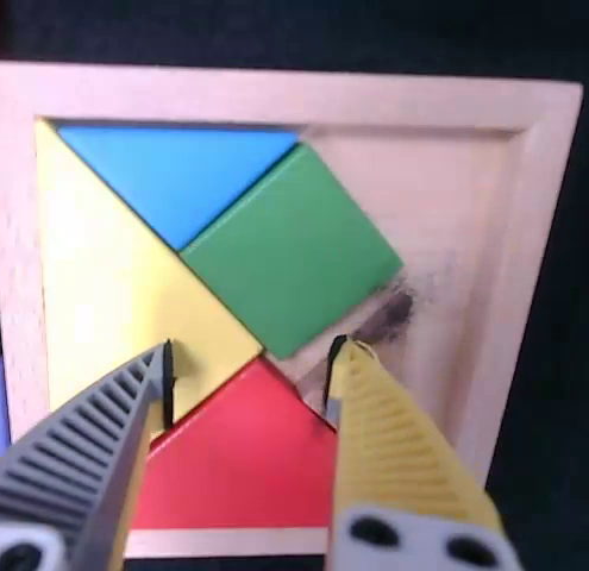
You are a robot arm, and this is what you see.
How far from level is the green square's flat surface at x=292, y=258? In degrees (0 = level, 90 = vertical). 3°
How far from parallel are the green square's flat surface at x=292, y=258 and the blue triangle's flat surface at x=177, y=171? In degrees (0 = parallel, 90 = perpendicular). 4°
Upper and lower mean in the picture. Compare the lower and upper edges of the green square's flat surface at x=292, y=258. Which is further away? Lower
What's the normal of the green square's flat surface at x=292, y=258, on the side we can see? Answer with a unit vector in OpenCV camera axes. [0.23, 0.37, -0.90]
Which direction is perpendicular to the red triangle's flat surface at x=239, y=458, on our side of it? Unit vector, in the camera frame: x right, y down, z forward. [0.22, 0.36, -0.90]
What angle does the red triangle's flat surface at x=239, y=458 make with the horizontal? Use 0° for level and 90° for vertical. 2°
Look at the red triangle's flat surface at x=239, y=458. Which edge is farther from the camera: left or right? Right
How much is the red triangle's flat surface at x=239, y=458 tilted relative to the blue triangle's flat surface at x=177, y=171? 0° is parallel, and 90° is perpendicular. 4°
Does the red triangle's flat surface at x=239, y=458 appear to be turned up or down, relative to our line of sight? Down
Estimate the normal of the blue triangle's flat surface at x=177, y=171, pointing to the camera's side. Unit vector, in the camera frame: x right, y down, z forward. [0.18, 0.32, -0.93]
